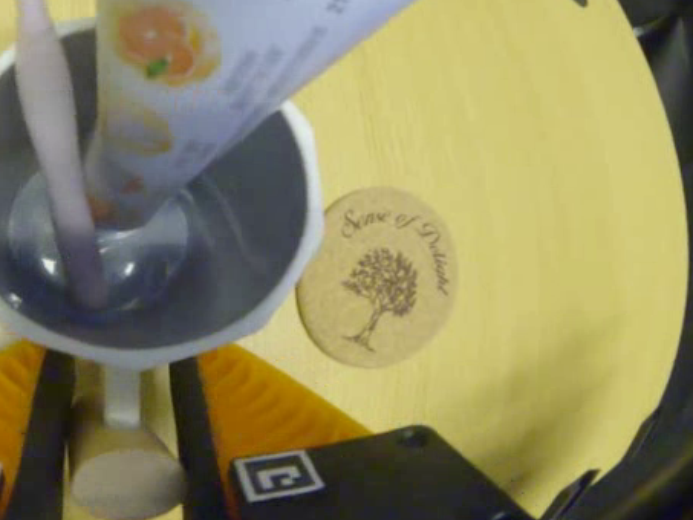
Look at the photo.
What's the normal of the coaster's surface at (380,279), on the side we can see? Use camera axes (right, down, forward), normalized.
(0.52, -0.03, -0.85)
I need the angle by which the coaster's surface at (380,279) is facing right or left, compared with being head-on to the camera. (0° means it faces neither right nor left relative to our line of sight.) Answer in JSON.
{"direction": "right", "degrees": 35}
